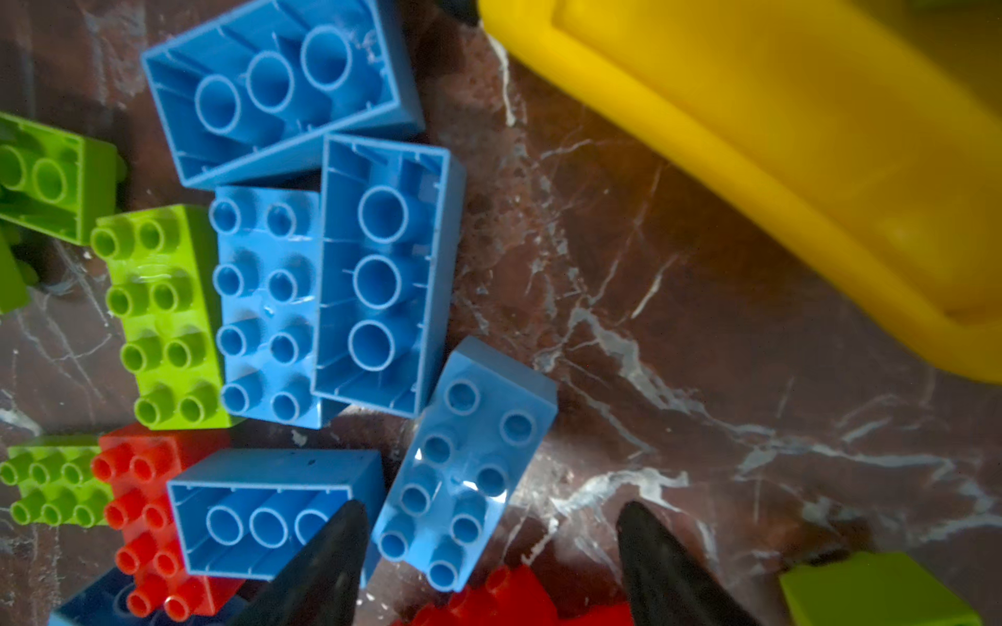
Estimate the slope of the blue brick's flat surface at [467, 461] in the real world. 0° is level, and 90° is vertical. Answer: 1°
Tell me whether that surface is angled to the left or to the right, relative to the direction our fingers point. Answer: To the left
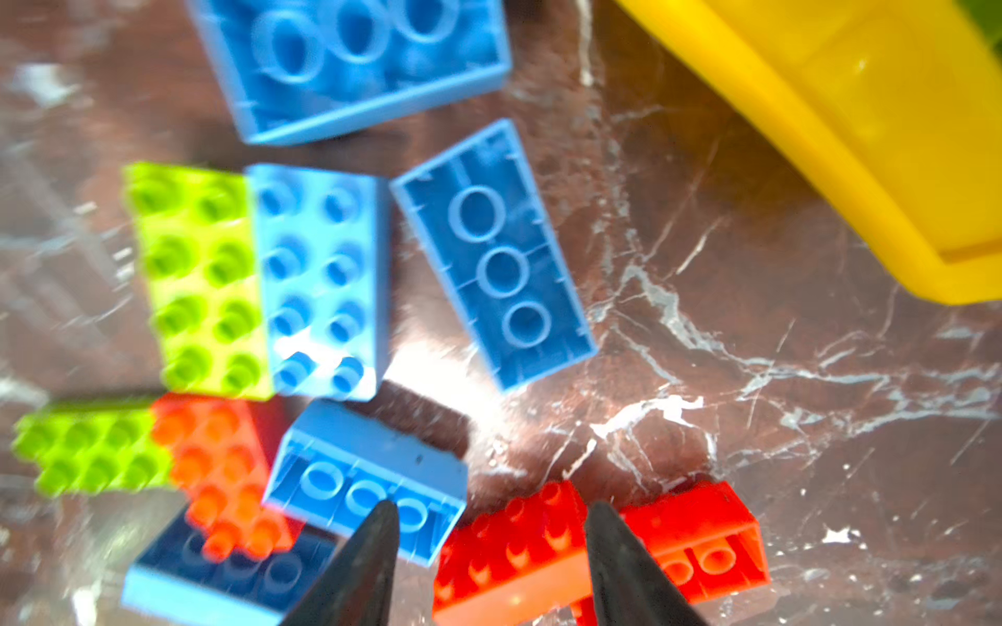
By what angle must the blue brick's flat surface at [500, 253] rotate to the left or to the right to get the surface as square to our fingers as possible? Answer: 0°
